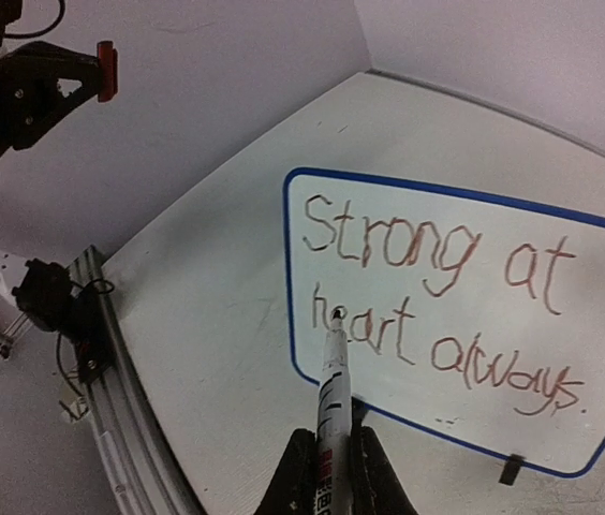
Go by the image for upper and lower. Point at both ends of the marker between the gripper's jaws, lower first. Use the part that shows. (x=331, y=514) and (x=337, y=309)
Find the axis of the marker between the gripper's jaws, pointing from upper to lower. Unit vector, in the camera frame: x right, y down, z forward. x=-0.10, y=0.36, z=-0.93
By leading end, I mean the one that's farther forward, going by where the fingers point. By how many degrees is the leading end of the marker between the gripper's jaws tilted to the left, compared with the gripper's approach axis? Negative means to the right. -2
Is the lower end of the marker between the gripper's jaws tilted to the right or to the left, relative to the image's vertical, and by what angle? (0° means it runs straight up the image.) Left by 2 degrees
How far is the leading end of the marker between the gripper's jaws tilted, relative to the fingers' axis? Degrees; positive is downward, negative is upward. 5
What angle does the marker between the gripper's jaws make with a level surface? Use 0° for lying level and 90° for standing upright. 30 degrees
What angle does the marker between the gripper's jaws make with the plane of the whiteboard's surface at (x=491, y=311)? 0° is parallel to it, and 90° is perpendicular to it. 59 degrees
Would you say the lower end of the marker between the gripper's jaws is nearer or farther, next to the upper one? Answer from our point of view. Nearer
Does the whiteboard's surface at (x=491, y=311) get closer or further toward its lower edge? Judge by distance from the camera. Further
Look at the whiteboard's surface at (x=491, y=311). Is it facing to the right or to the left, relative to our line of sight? Left
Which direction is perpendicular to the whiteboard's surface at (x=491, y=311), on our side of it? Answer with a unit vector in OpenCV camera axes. x=-0.60, y=0.36, z=-0.72
